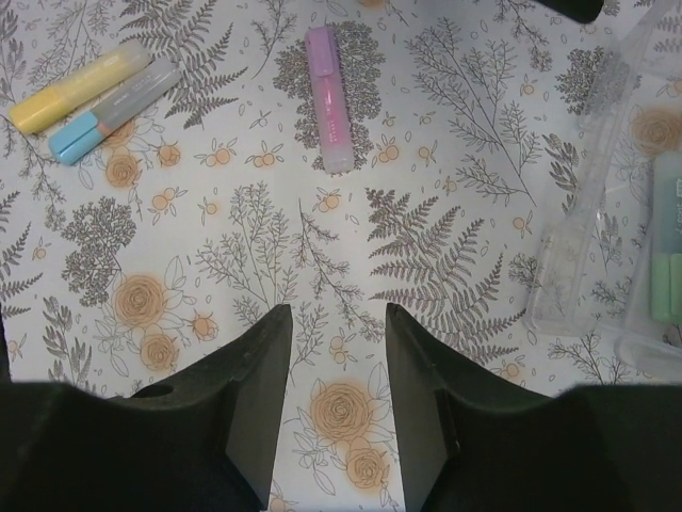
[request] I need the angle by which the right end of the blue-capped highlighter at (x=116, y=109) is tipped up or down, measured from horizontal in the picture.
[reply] 38° up
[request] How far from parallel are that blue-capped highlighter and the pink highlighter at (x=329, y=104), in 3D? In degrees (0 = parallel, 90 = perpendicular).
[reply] 57°
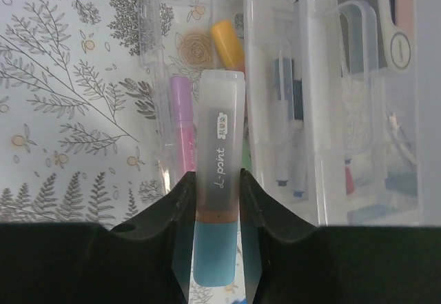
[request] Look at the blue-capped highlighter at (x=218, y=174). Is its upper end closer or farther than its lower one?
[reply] closer
